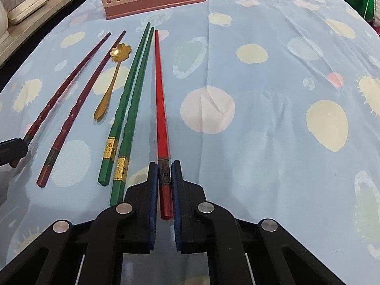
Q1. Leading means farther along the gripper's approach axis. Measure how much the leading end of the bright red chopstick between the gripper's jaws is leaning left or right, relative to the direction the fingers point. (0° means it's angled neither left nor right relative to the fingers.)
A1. 4 deg left

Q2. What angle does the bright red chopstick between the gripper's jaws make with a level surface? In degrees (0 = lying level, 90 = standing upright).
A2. 4 deg

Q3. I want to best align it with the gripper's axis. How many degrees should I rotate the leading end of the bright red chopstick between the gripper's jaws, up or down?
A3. Turn it 32 deg down

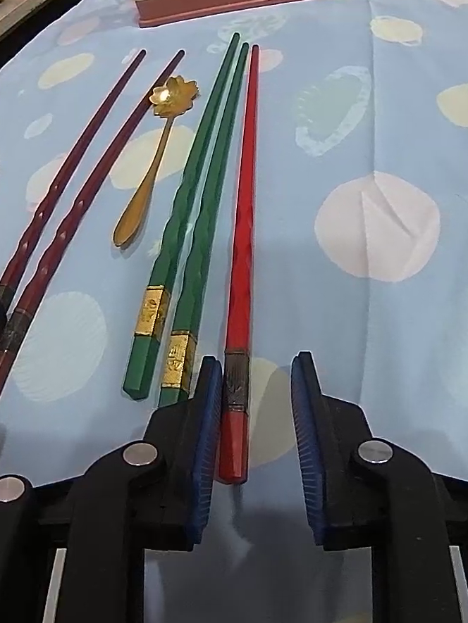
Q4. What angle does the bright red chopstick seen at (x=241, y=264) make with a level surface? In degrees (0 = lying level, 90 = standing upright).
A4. 1 deg

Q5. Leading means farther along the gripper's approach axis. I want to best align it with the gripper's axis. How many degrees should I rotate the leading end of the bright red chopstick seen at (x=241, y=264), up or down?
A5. Turn it 39 deg down

